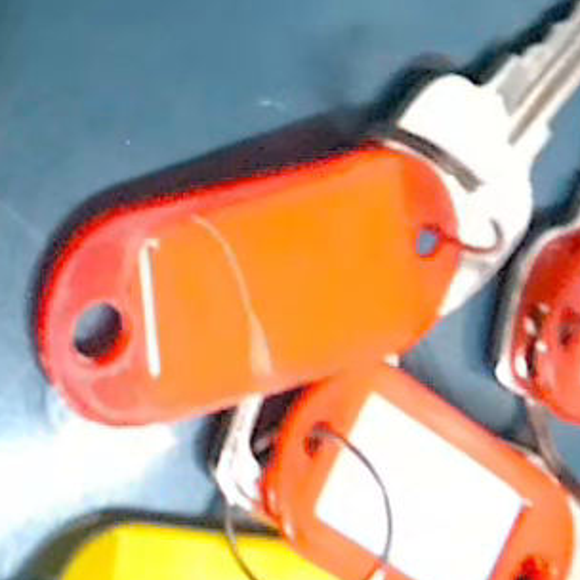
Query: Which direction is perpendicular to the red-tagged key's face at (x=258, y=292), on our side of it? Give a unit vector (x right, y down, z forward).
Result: x=0.58, y=0.24, z=-0.78
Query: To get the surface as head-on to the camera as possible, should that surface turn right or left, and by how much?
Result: turn it 35° left
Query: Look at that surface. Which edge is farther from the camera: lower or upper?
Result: lower
